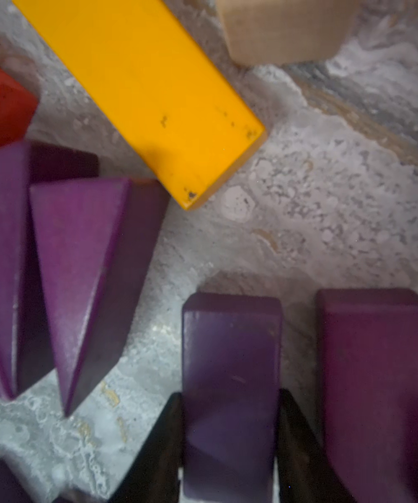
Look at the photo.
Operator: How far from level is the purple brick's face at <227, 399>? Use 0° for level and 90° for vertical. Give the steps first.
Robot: Normal (right, down, forward): (-0.16, 0.16, -0.97)
Up: (-0.20, 0.18, -0.96)
Result: 2 degrees
